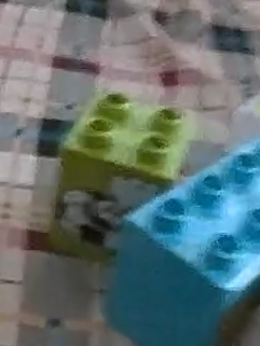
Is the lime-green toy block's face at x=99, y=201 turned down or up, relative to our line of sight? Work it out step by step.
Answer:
Normal (right, down, forward): x=-0.29, y=0.52, z=-0.81
Result: Down
